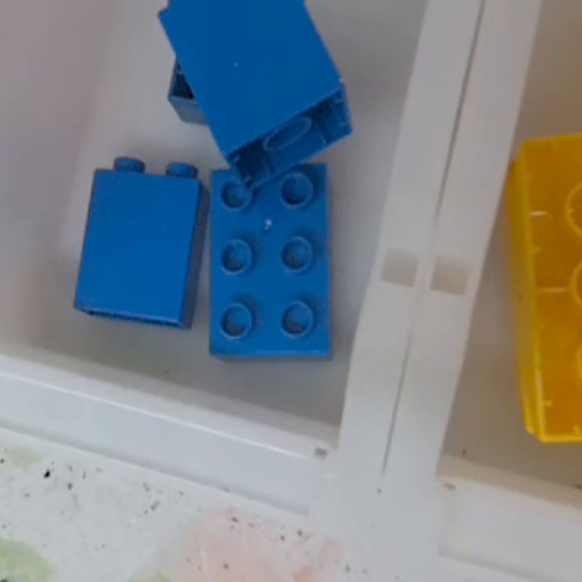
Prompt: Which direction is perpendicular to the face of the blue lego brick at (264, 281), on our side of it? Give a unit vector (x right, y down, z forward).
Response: x=-0.11, y=-0.17, z=-0.98

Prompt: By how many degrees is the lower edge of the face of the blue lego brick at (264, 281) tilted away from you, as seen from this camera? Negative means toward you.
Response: -11

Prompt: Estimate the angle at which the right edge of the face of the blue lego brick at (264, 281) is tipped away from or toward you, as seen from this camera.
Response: toward by 8 deg

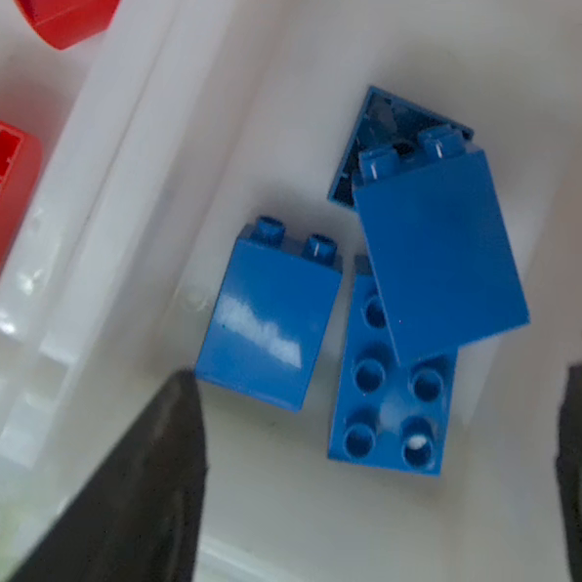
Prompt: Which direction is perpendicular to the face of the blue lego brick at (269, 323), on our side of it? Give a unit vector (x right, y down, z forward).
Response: x=-0.07, y=0.29, z=-0.95

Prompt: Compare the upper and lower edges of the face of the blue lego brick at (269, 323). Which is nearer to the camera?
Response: upper

